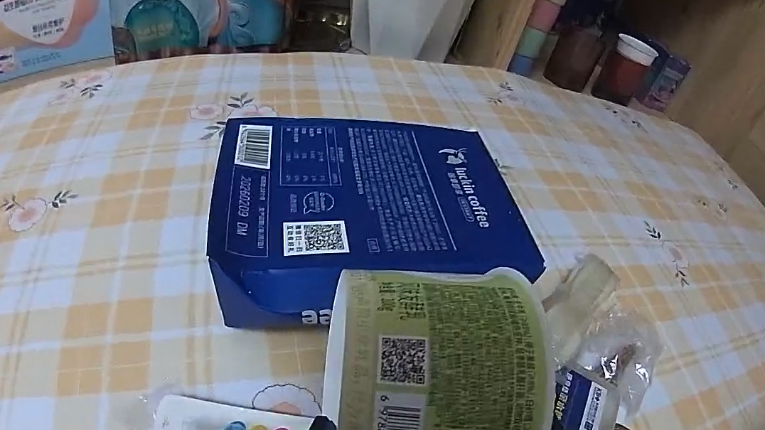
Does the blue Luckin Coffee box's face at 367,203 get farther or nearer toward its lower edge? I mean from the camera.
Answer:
nearer
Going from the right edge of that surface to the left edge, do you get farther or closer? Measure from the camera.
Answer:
closer
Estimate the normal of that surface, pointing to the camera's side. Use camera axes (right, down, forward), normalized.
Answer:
[0.17, -0.72, -0.67]
